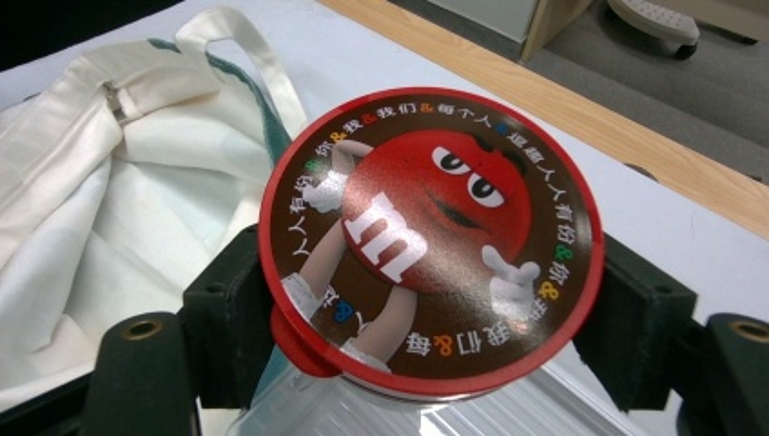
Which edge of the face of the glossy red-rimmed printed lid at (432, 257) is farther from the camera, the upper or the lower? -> upper
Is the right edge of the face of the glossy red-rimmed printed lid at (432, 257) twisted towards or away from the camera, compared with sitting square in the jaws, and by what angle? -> 1 degree away
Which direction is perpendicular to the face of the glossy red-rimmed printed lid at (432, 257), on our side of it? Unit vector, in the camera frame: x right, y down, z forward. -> x=0.02, y=-0.44, z=-0.90
